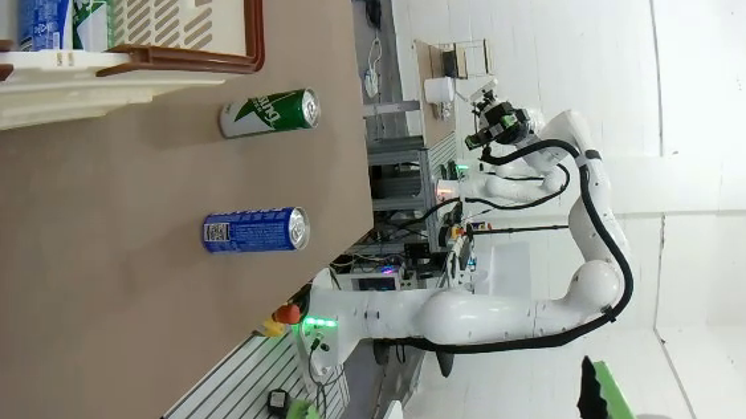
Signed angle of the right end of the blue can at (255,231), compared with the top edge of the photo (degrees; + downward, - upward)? -2
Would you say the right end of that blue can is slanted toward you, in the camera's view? Yes
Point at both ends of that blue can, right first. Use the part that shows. (309,229) and (201,233)
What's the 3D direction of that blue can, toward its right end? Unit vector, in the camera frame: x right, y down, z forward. (0.96, -0.03, -0.27)
